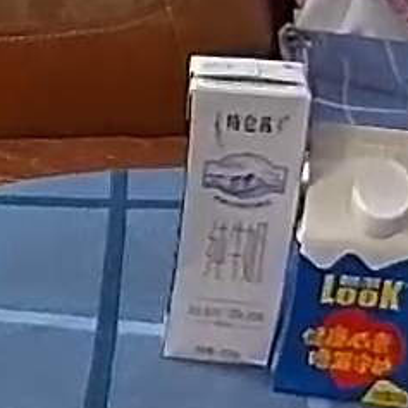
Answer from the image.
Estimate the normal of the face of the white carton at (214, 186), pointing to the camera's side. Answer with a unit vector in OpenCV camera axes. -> [-0.01, 0.45, -0.89]
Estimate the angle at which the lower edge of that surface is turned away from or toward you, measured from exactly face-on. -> 26° away from me.
